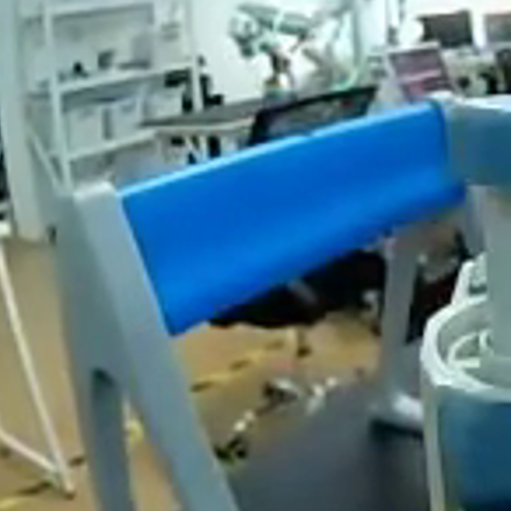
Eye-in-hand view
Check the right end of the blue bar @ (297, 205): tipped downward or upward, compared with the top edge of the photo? Up.
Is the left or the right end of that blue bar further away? Right.
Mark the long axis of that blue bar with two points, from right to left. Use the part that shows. (452, 146) and (145, 268)
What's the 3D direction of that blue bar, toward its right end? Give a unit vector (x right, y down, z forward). (0.70, -0.31, 0.65)
